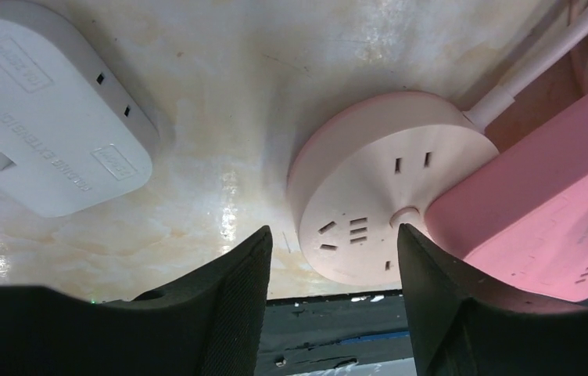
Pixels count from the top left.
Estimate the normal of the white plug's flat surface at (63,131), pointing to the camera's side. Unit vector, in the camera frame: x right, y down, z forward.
[0.14, 0.65, -0.75]

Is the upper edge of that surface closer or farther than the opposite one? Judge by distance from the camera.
Closer

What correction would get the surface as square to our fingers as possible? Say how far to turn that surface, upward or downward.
Turn it downward by 8°

